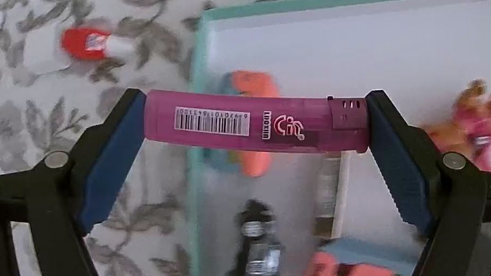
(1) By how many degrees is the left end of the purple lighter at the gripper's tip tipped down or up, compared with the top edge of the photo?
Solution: 3° up
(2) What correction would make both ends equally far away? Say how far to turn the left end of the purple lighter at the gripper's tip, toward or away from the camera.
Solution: turn it 5° toward the camera
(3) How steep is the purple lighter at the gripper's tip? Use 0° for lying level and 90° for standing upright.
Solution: 6°
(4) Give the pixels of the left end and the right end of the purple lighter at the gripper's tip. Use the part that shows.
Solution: (140, 113) and (370, 127)
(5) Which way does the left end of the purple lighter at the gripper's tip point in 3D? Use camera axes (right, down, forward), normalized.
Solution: x=-0.99, y=-0.07, z=0.10
